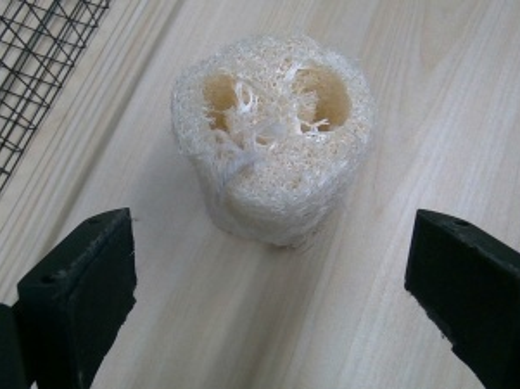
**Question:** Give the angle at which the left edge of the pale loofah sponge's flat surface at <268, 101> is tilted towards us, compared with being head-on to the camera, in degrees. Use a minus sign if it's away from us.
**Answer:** 6

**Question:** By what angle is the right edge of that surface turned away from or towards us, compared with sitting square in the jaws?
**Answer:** 1° away.

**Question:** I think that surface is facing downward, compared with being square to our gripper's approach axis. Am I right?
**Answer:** No.

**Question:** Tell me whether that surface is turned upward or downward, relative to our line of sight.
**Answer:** Up.

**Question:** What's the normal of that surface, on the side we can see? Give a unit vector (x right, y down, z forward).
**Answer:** x=0.06, y=-0.47, z=-0.88

